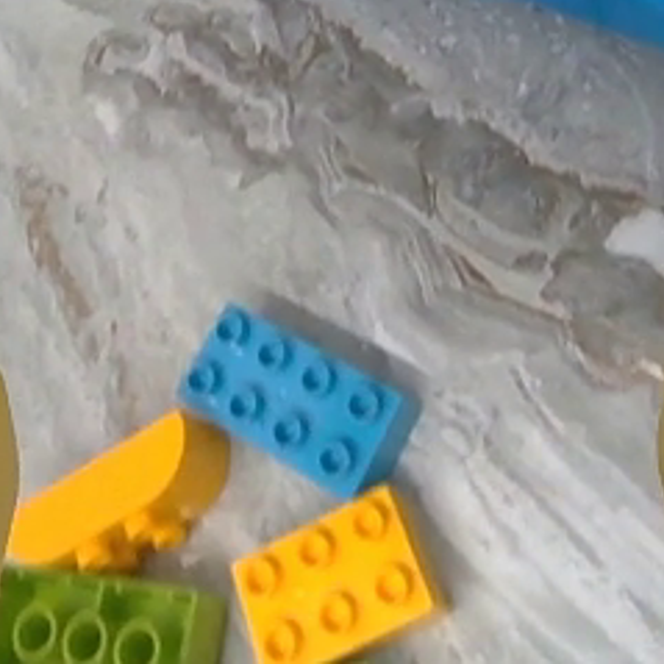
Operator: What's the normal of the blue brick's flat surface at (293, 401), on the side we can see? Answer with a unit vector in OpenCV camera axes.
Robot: x=-0.32, y=-0.29, z=-0.90
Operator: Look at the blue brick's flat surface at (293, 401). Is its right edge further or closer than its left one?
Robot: closer
